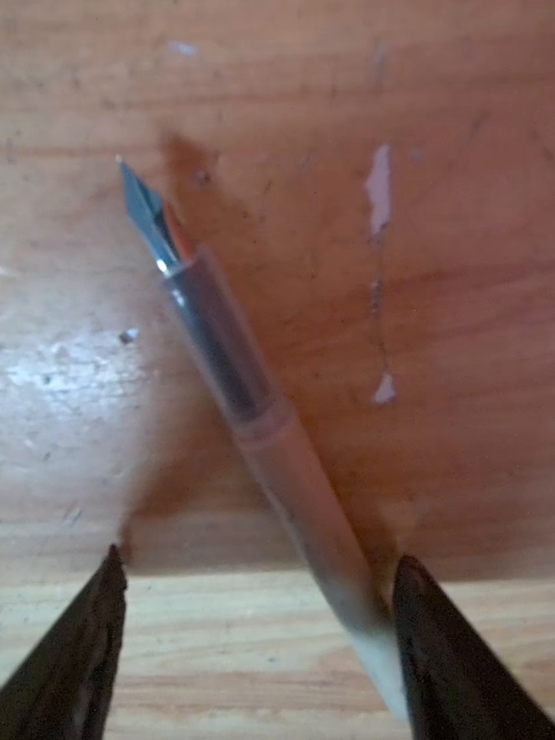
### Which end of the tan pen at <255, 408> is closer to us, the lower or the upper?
Upper

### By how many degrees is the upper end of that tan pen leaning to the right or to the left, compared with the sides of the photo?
27° left

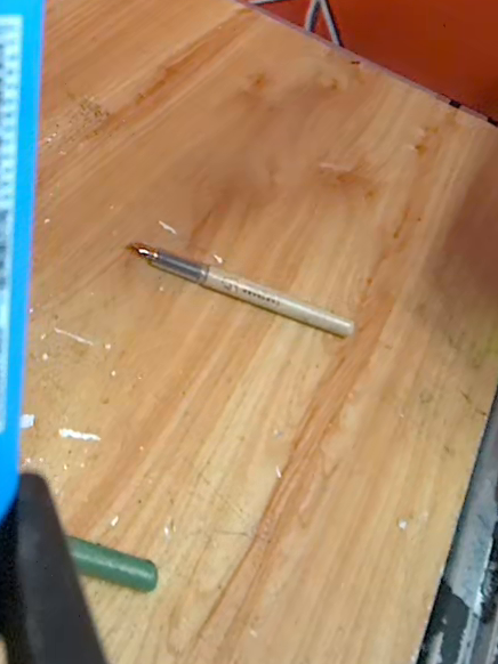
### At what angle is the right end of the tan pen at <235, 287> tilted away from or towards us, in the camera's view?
10° away

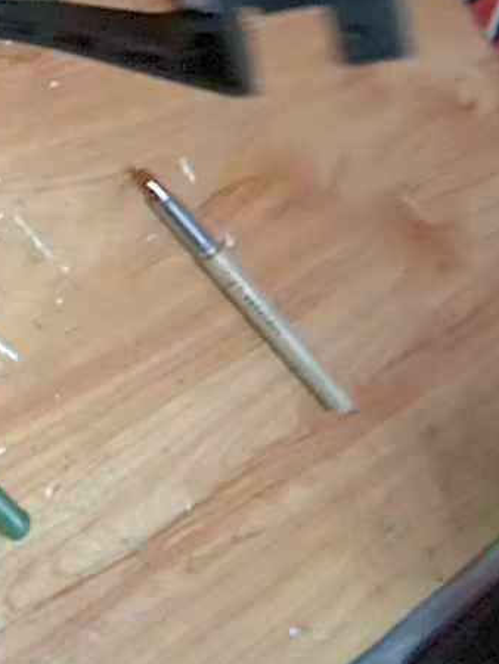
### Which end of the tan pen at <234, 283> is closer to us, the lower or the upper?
Upper

